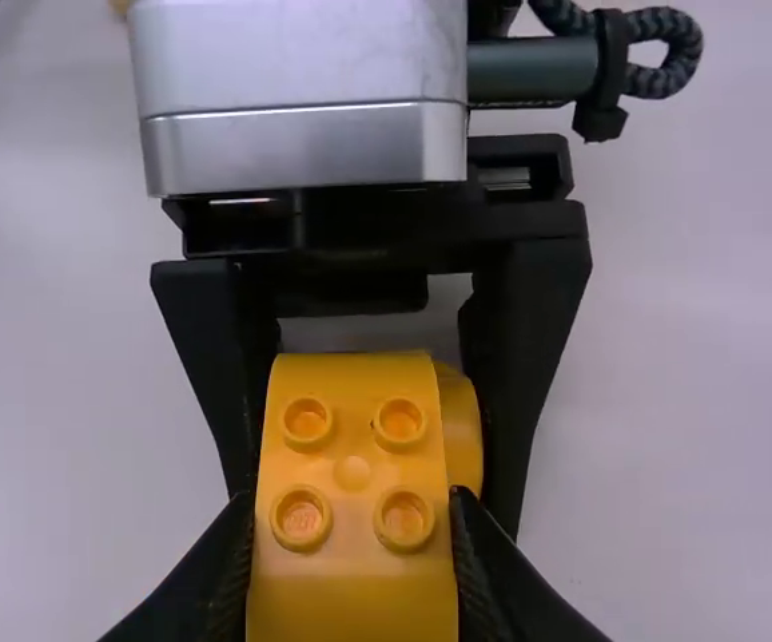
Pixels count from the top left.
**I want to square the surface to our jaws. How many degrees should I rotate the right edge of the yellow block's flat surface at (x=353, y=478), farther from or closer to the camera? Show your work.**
Normal (right, down, forward): [0.04, -0.53, -0.85]
Line between the fingertips: [1.00, -0.01, 0.06]
Result: 0 degrees.

